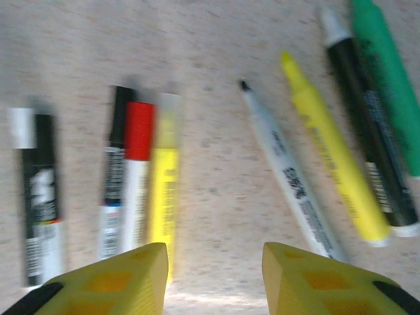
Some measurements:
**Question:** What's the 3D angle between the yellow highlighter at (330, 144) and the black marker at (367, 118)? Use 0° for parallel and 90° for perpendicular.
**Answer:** 8°.

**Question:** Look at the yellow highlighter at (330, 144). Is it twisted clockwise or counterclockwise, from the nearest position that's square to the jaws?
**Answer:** Counterclockwise.

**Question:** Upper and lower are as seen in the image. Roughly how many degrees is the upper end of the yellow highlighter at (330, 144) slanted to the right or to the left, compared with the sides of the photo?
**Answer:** To the left by 28°.

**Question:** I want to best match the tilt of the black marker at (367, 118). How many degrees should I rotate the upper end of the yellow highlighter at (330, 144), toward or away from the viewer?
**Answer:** 0°.

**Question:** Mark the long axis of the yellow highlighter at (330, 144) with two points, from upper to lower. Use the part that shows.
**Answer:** (282, 53) and (384, 246)

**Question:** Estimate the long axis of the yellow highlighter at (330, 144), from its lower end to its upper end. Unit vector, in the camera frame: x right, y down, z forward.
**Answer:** [-0.43, -0.90, 0.10]

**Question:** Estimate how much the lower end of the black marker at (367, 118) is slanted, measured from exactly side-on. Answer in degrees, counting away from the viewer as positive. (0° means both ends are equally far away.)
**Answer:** 0

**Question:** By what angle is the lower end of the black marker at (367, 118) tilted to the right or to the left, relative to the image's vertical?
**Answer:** To the right by 20°.

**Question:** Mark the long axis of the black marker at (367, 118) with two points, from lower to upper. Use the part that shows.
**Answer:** (410, 236) and (326, 5)

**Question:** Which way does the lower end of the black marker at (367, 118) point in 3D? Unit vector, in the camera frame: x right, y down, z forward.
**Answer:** [0.32, 0.95, -0.05]

